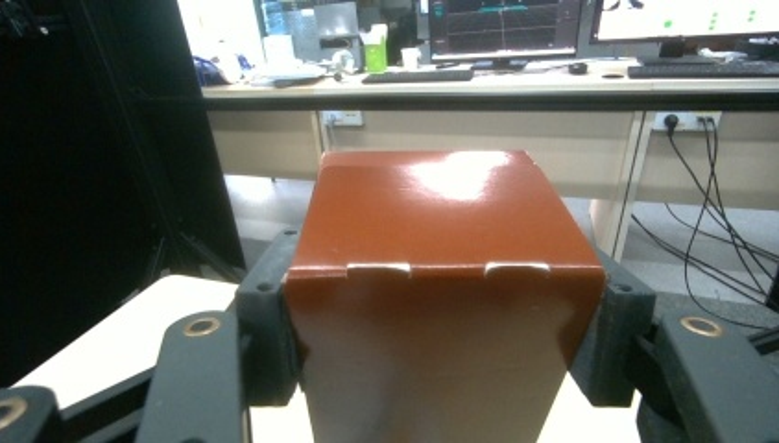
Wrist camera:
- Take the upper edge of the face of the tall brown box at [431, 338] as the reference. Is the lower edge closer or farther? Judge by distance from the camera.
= Farther.
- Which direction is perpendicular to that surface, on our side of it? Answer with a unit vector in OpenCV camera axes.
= (0.02, 0.54, -0.84)
